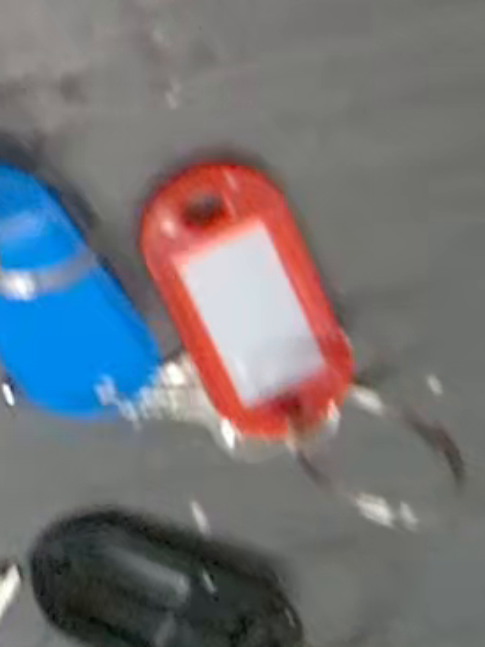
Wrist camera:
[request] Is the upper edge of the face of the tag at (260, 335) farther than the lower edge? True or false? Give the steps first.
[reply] Normal (right, down, forward): (0.38, 0.62, -0.68)
Result: false
